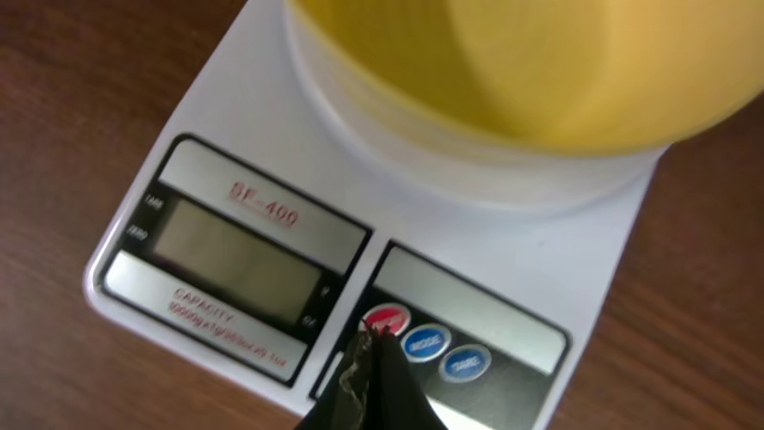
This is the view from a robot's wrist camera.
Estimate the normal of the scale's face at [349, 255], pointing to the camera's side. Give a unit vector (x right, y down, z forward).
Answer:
x=0.06, y=-0.05, z=-1.00
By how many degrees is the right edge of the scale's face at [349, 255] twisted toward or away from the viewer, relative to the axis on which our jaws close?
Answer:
Away by 3°
